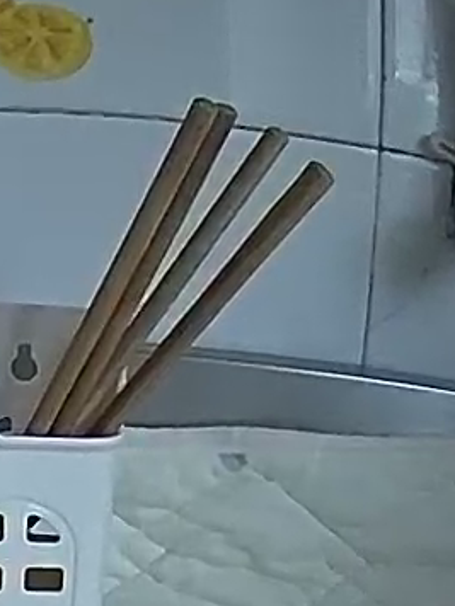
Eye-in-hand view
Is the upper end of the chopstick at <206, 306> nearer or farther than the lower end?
Nearer

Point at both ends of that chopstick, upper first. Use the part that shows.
<327, 168> and <84, 446>

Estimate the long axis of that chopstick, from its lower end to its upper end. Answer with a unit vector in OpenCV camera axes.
x=0.63, y=-0.71, z=-0.31

